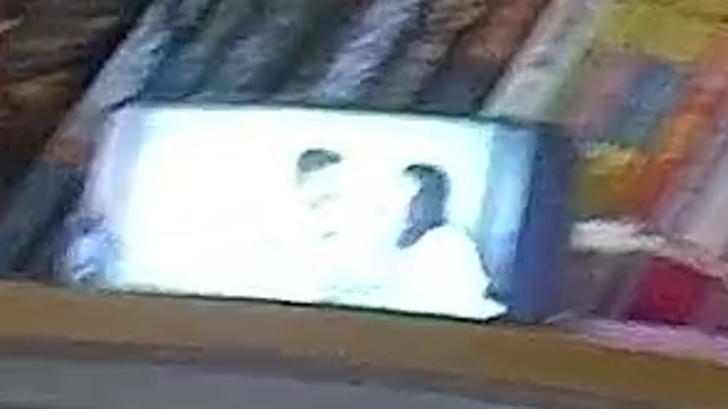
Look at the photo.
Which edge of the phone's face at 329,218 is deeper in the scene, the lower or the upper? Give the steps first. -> Normal (right, down, forward): x=-0.15, y=-0.47, z=-0.87
Result: the upper edge
